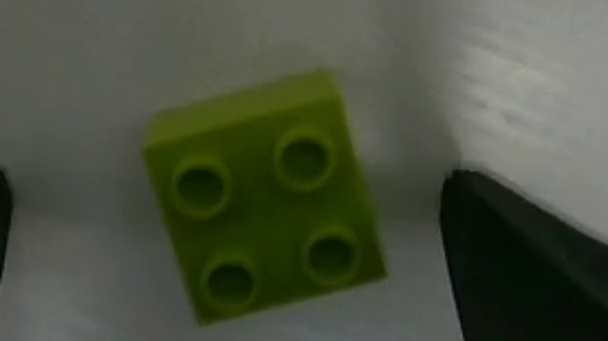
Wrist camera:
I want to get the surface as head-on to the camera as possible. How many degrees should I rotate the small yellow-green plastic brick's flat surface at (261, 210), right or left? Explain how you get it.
Normal (right, down, forward): (0.08, 0.25, -0.97)
Result: turn it 2° left
